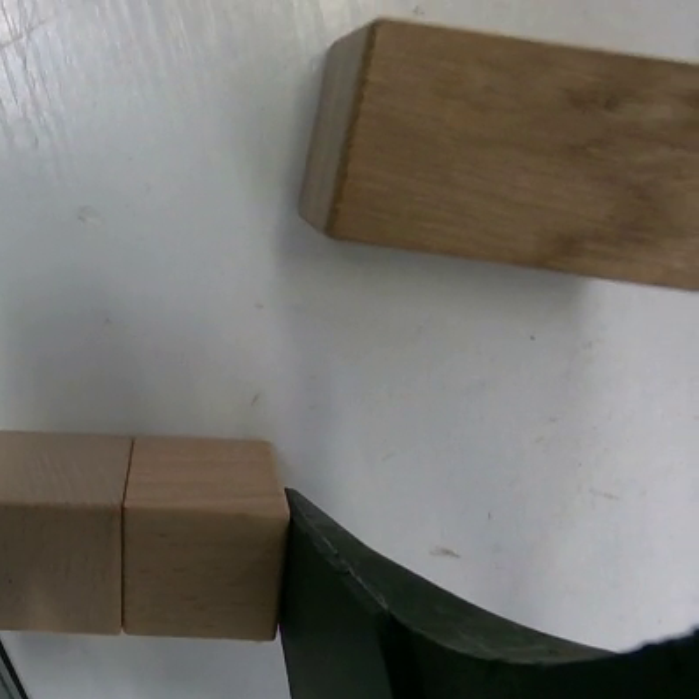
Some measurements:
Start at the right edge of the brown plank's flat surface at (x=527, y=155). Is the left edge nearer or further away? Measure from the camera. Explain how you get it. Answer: Normal (right, down, forward): x=0.21, y=0.29, z=-0.93
Result: Nearer.
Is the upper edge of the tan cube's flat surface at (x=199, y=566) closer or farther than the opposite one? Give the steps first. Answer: Normal (right, down, forward): x=0.21, y=0.29, z=-0.93
Result: Closer.
